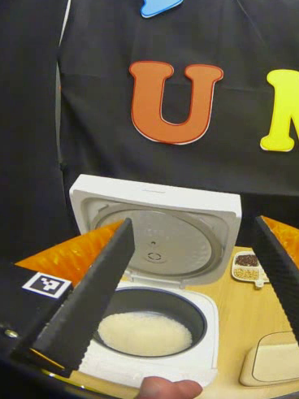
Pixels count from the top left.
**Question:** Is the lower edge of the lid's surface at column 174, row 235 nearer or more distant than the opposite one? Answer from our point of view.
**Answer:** more distant

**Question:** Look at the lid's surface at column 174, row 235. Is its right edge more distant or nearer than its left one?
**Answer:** nearer

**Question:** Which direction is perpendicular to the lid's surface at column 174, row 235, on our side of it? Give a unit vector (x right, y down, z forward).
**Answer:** x=-0.27, y=0.62, z=-0.73

